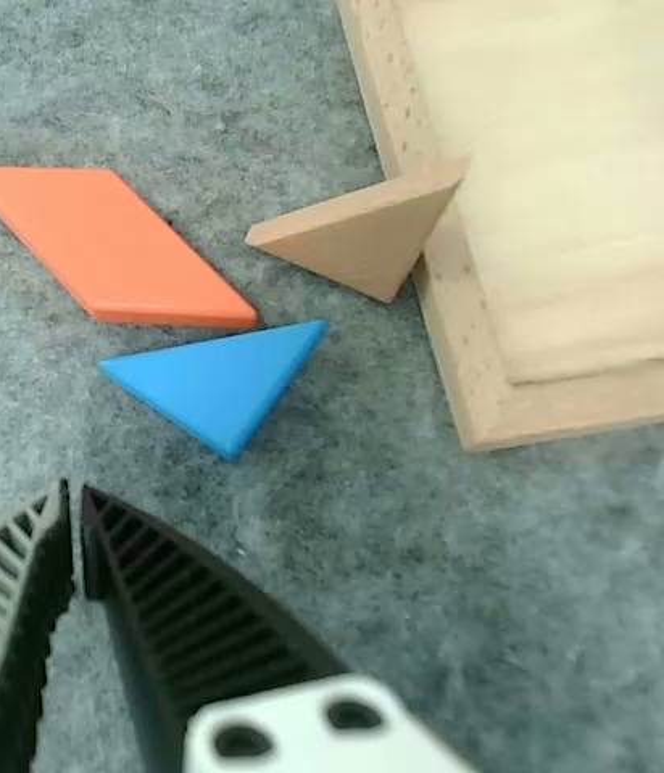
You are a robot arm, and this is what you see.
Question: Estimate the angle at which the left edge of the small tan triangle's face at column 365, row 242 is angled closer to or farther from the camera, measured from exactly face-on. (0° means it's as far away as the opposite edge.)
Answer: 1 degree farther

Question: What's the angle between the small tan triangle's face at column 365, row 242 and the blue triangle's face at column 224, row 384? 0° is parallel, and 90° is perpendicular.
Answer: 77 degrees

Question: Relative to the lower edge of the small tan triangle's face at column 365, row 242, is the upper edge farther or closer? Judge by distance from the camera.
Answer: closer

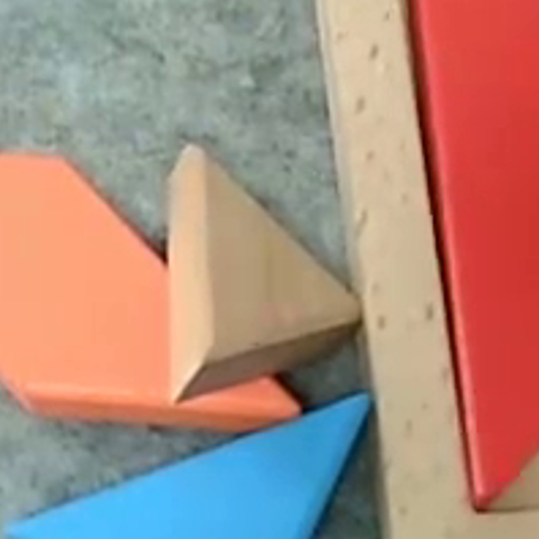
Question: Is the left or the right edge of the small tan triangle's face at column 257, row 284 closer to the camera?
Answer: left

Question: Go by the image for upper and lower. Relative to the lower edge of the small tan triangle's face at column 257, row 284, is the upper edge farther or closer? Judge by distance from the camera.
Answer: farther

